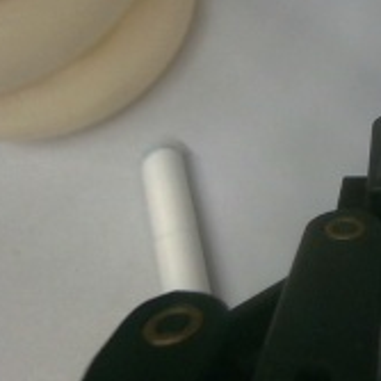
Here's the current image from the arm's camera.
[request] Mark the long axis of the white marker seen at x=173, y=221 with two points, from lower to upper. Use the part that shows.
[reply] x=186, y=297 and x=160, y=148
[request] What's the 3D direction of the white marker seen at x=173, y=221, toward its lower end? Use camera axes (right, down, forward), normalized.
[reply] (0.19, 0.95, -0.26)
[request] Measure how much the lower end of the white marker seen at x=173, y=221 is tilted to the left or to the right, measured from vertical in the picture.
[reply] right by 10 degrees
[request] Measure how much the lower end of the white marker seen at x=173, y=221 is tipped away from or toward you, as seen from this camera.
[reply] toward by 13 degrees
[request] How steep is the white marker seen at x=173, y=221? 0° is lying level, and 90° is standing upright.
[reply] 1 degree
